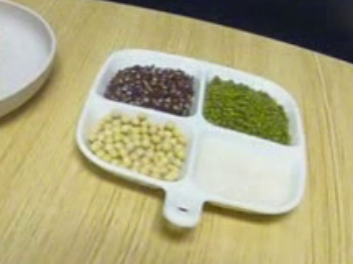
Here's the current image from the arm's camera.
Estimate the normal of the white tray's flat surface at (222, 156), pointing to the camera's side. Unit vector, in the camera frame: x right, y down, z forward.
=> x=0.16, y=-0.76, z=-0.62
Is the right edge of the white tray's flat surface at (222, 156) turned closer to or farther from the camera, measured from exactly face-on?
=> Farther from the camera
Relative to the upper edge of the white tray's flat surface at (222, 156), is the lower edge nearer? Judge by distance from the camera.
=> Yes
